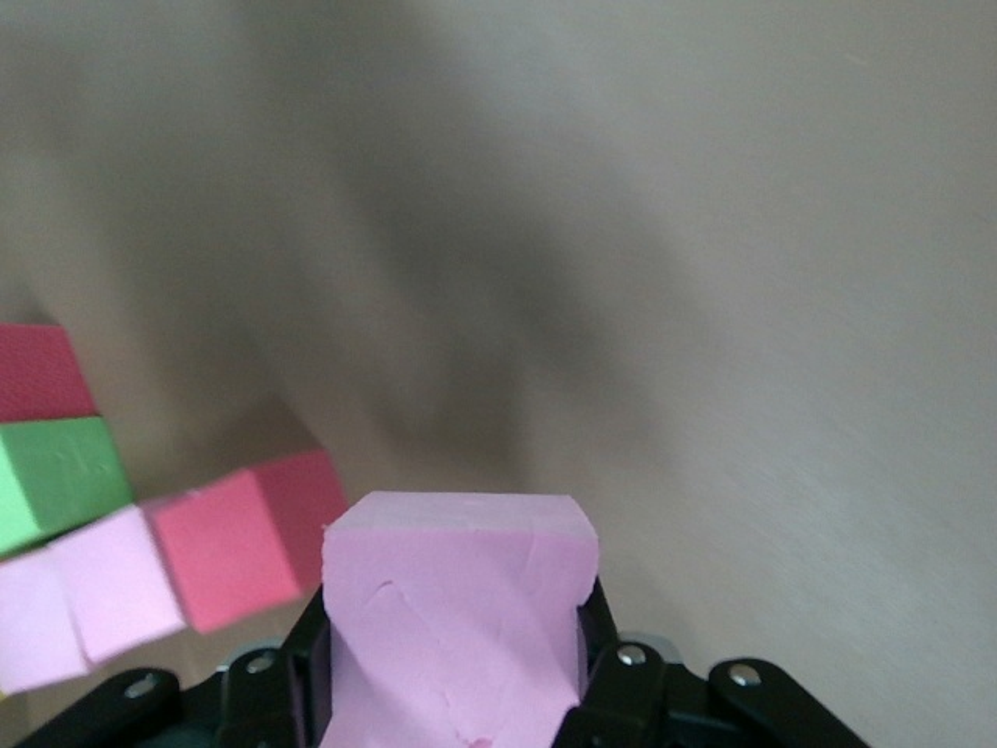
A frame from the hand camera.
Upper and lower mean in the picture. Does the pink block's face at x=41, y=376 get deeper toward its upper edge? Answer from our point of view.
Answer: Yep.
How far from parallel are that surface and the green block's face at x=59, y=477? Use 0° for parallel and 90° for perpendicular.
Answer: 0 degrees.
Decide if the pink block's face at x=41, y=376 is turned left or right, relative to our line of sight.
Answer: Right.
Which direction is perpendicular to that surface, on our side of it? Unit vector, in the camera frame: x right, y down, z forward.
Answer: [0.87, -0.42, -0.25]
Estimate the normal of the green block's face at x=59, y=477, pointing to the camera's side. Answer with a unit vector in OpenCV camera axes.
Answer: [0.87, -0.42, -0.25]
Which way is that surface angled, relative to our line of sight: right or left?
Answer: Right.
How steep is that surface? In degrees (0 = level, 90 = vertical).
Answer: 90 degrees.
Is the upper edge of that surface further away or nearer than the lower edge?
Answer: Further away.
